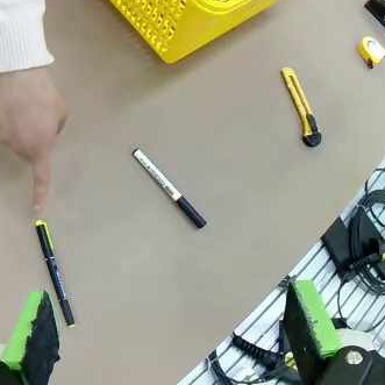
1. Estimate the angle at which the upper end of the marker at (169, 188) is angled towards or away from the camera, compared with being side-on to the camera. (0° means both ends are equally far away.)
away by 4 degrees
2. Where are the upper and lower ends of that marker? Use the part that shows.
(134, 150) and (204, 226)
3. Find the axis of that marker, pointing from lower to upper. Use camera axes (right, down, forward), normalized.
(-0.68, -0.73, 0.02)
